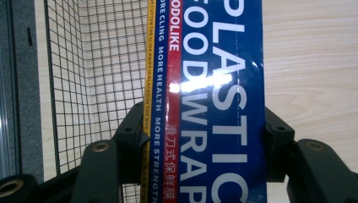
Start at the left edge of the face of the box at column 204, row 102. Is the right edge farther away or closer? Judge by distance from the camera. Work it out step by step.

Normal (right, down, forward): x=0.12, y=-0.12, z=-0.99
Result: farther away

